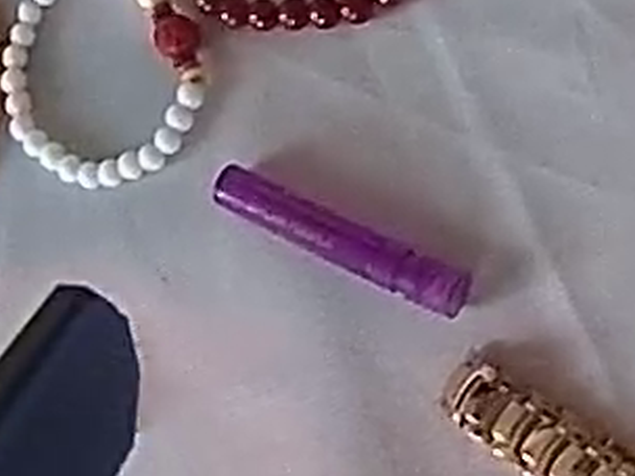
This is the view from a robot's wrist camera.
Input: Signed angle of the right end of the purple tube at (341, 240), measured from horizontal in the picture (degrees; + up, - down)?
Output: -26
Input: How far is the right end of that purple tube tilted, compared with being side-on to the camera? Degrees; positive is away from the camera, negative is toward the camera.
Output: -18
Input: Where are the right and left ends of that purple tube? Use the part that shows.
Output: (468, 302) and (215, 176)
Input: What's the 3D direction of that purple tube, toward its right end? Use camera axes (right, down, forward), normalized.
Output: (0.85, 0.42, -0.32)
